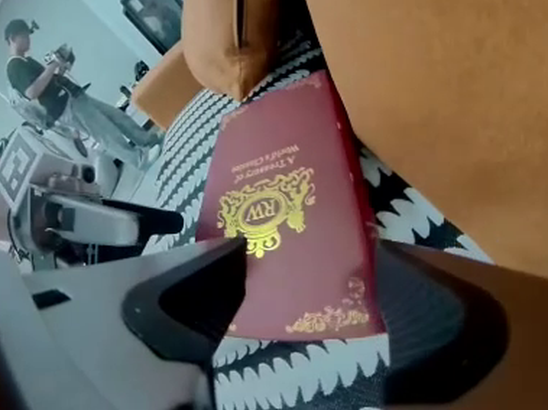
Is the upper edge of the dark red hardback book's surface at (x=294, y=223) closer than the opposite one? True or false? false
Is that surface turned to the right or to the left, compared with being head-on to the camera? left
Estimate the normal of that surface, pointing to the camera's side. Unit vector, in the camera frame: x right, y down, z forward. [-0.52, -0.36, -0.78]
